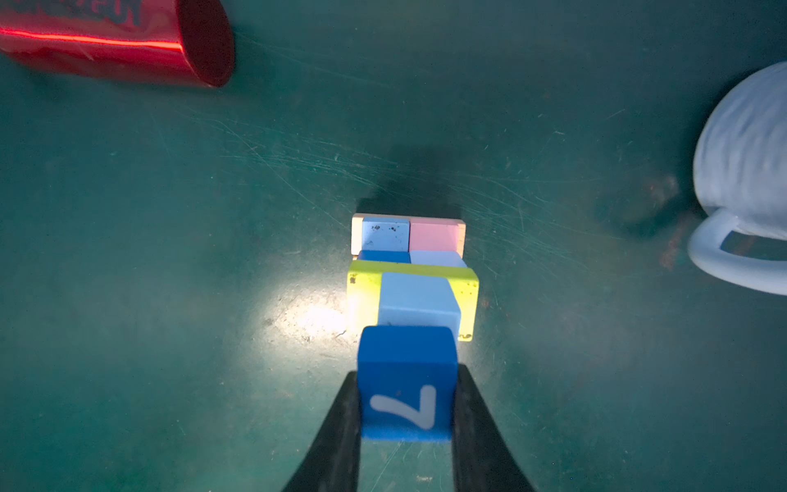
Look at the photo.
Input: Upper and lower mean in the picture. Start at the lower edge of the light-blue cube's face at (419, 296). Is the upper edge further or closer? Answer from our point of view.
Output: further
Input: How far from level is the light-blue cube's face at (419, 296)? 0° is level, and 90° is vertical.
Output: 83°
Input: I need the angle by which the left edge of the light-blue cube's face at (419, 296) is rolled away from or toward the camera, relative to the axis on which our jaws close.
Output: toward by 3°
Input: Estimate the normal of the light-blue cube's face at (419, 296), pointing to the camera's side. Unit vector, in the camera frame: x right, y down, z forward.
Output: (0.06, -0.92, -0.39)
